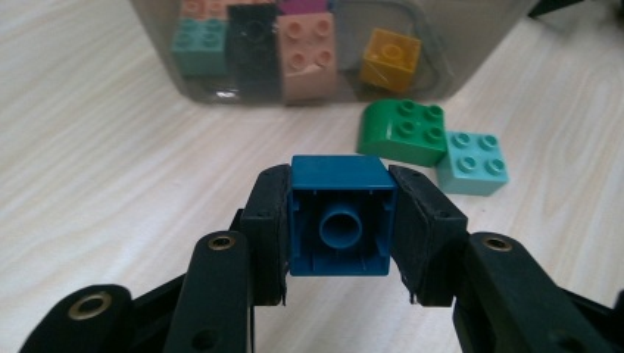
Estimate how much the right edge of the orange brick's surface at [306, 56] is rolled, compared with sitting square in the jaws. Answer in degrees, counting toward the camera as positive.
-4

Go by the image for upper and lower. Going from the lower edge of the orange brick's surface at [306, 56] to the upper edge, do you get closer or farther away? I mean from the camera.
Closer

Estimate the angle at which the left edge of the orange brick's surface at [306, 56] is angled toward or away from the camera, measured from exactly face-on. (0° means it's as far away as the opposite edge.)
Toward by 5°

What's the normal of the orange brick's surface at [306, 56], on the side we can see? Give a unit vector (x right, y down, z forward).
x=0.07, y=0.90, z=-0.42

